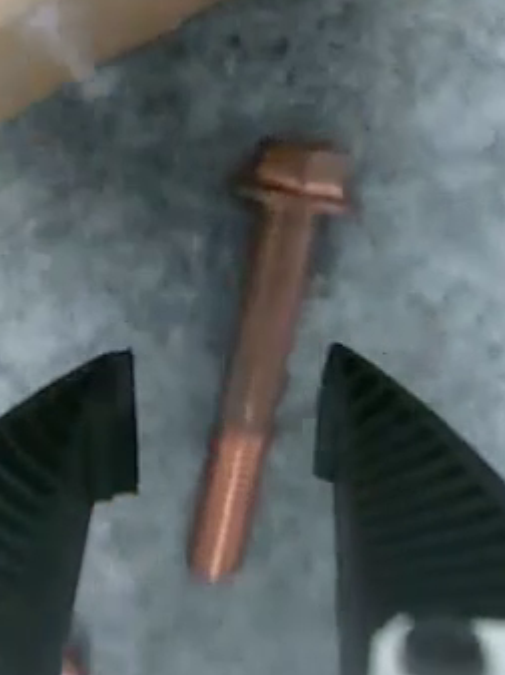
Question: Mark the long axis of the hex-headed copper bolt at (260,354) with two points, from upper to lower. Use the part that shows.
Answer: (305,140) and (213,582)

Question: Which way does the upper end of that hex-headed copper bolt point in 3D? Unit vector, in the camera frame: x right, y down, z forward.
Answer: x=0.20, y=-0.94, z=-0.28

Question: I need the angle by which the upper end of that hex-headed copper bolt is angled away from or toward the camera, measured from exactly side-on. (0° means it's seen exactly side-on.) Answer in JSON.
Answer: {"direction": "toward", "degrees": 18}

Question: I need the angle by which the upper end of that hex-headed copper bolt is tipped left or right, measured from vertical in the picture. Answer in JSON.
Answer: {"direction": "right", "degrees": 12}

